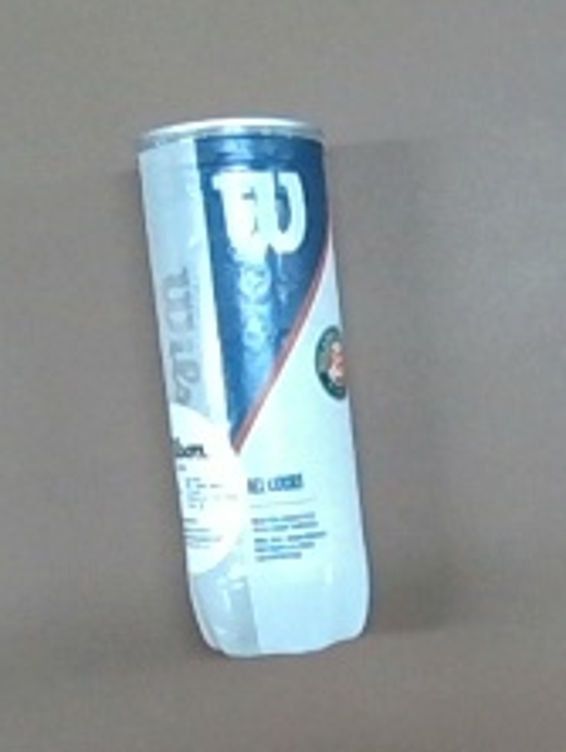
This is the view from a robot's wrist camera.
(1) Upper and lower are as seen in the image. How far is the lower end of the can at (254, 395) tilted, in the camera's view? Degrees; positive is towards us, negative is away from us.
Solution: -2
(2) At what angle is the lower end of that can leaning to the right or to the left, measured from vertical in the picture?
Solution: To the right by 6 degrees.
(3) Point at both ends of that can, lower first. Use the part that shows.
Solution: (279, 653) and (227, 119)
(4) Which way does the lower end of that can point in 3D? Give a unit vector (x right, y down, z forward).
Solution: (0.08, 1.00, 0.02)
